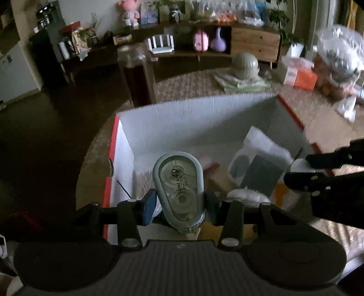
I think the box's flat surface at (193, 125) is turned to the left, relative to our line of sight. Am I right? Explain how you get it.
Normal (right, down, forward): x=0.13, y=0.72, z=-0.68
Result: Nope.
